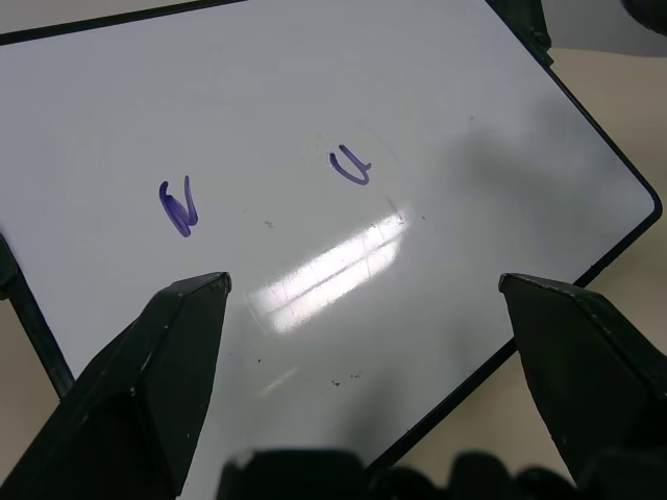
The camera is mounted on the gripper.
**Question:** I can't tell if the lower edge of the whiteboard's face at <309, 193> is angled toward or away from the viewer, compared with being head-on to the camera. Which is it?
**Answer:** toward the viewer

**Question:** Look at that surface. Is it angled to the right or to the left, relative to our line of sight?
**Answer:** to the right

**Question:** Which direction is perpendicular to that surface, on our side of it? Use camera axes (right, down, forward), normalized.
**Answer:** [0.28, -0.39, -0.88]

